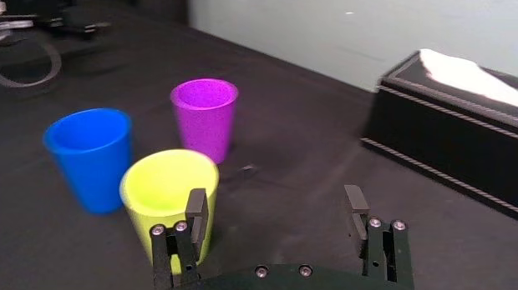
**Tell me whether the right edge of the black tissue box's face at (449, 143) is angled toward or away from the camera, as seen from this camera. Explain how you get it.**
Normal (right, down, forward): x=-0.67, y=0.44, z=-0.60
Result: toward the camera

